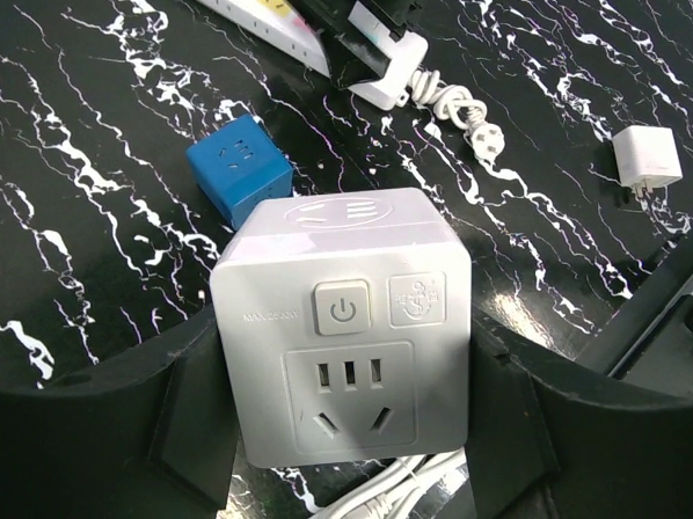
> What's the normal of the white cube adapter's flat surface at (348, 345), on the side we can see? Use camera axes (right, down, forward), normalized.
(0.01, 0.31, -0.95)
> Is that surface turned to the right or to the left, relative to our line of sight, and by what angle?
1° to the right
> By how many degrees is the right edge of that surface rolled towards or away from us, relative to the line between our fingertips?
2° away from us
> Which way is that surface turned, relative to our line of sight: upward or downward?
downward
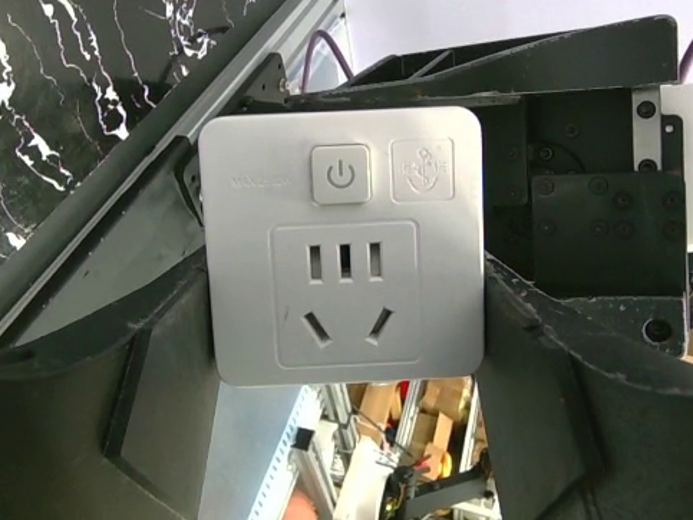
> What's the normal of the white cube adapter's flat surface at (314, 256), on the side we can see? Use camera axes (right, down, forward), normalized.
(0.02, 0.24, -0.97)
